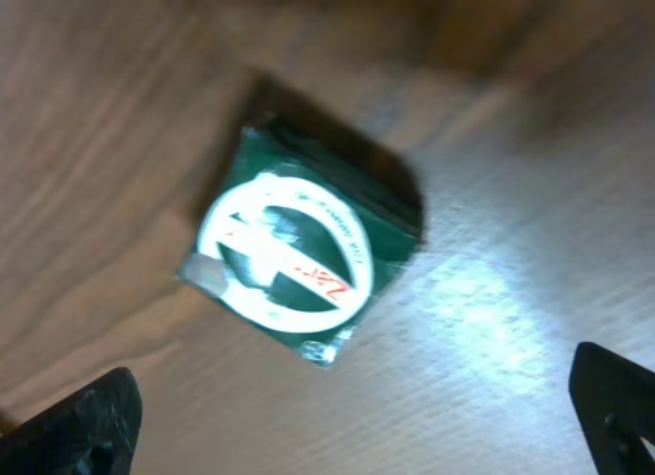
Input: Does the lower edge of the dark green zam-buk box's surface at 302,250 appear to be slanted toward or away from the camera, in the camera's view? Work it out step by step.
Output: Normal (right, down, forward): [-0.20, 0.39, -0.90]
Result: away
